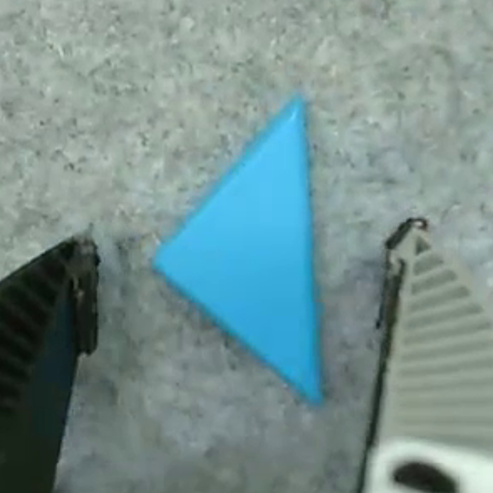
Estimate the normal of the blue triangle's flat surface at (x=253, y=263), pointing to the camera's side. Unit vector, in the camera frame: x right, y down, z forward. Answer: (0.02, 0.22, -0.98)
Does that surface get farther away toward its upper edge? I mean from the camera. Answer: No
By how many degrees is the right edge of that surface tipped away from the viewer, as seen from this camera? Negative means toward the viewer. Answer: 1
